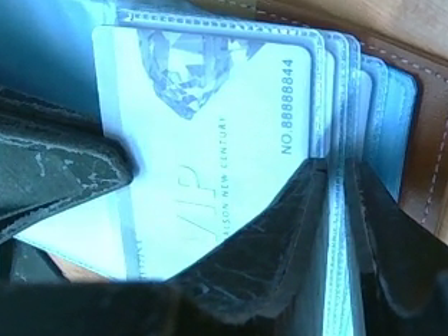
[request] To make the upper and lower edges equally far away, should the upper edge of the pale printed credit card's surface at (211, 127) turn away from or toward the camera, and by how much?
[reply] Turn it 29 degrees away from the camera
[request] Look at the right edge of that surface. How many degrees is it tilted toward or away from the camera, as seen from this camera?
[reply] 25 degrees toward
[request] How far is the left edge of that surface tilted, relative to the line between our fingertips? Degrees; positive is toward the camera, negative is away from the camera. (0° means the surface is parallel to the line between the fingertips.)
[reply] -11
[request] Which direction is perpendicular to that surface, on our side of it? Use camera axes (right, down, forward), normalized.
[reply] [-0.36, 0.50, -0.79]
